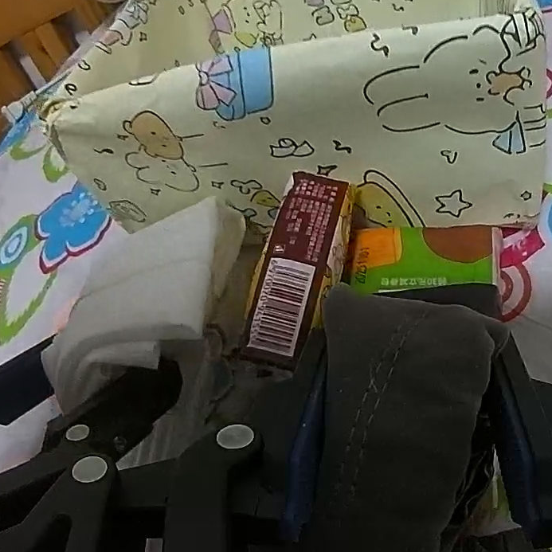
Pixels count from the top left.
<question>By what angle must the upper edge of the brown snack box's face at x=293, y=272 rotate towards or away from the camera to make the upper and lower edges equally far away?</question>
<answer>Turn it 30° towards the camera</answer>
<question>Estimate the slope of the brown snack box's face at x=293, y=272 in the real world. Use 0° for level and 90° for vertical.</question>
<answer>18°</answer>
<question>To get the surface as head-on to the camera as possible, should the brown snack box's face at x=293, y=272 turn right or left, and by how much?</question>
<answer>Turn it 3° right</answer>
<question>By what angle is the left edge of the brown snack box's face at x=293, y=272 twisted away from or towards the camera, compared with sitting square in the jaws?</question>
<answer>8° towards</answer>
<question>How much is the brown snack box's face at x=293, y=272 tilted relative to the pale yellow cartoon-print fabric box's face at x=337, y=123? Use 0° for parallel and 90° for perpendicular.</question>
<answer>88°</answer>
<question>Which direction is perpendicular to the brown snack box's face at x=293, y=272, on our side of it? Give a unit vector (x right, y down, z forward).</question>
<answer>[-0.08, -0.50, -0.86]</answer>
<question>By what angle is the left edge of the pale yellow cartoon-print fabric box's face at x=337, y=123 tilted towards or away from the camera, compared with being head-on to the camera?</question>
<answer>8° away</answer>
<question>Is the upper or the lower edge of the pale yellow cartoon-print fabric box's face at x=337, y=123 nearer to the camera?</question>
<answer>Upper</answer>
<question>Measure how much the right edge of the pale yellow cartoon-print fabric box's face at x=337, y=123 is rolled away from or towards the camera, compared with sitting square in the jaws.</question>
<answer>0°</answer>
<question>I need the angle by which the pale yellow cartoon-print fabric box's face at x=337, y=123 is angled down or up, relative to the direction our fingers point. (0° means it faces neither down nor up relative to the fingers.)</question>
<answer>36° down</answer>
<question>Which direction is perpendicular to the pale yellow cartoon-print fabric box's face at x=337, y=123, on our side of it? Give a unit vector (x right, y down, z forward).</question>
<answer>[-0.16, 0.84, -0.51]</answer>
